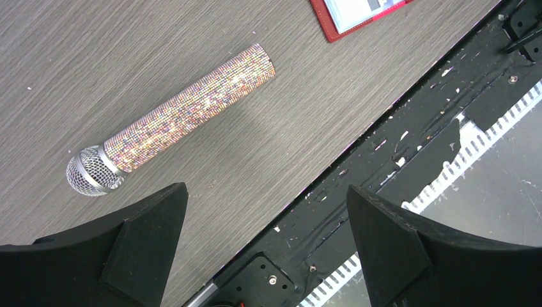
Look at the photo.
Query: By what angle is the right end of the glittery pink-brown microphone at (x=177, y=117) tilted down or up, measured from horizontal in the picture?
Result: 34° up
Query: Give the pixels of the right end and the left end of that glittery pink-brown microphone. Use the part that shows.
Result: (x=268, y=57) and (x=72, y=187)
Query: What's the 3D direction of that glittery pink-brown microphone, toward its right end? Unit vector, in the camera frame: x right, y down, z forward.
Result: [0.82, -0.56, 0.06]
